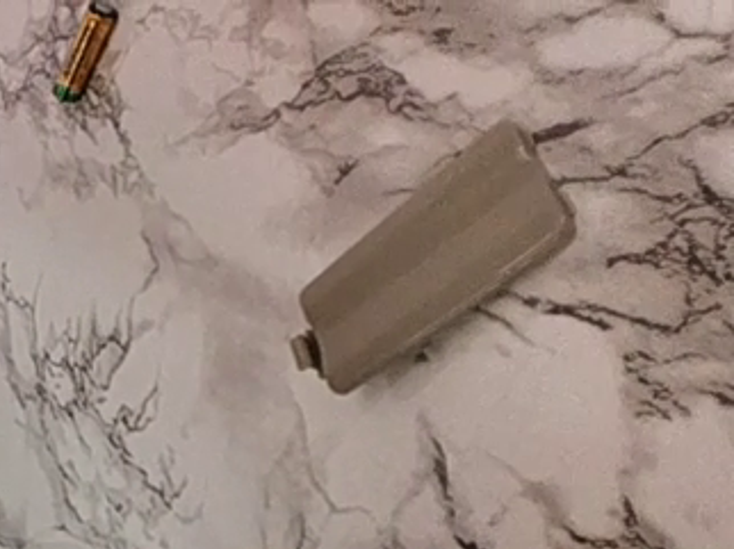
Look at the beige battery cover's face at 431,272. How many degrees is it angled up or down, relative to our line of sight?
17 deg up
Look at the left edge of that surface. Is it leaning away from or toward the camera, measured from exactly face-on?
away
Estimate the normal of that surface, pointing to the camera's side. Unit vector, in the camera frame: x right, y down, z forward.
x=-0.64, y=-0.22, z=-0.74
